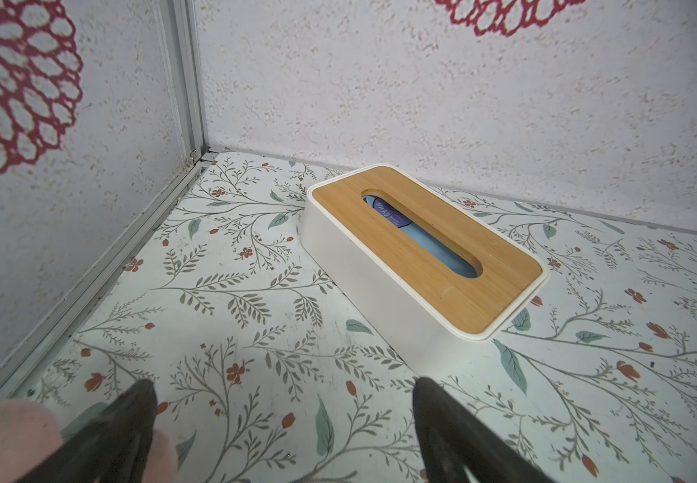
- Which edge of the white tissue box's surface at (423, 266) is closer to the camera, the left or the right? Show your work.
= Normal (right, down, forward): [0.19, -0.72, -0.67]
Result: The left edge.
